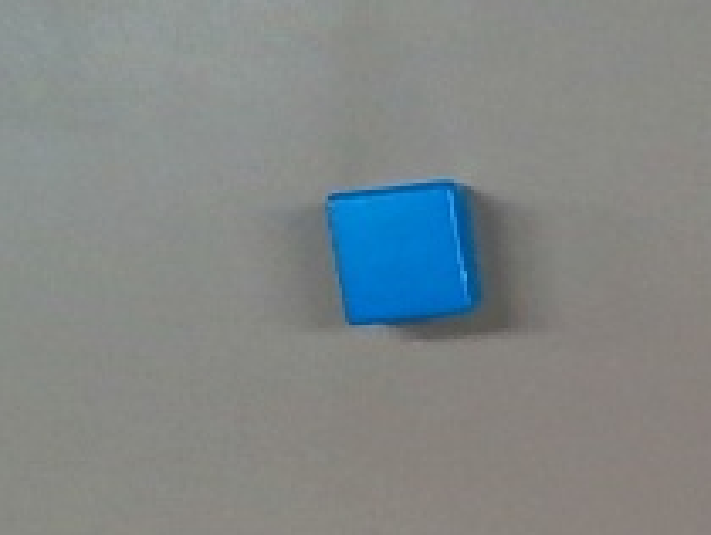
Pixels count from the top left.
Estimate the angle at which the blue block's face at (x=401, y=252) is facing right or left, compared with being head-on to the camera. left by 12°
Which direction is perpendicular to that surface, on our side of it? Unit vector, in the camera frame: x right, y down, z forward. [-0.23, 0.03, -0.97]
